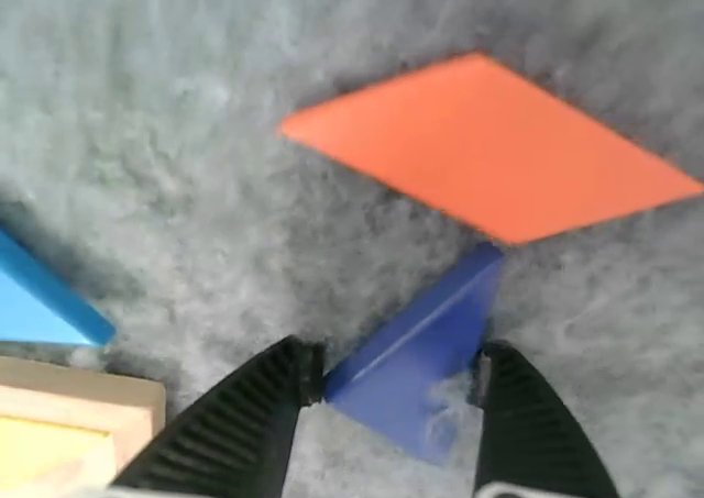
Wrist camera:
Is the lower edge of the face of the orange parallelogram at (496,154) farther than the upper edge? Yes
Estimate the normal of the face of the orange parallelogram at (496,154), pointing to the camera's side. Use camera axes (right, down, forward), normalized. [-0.05, 0.53, -0.84]
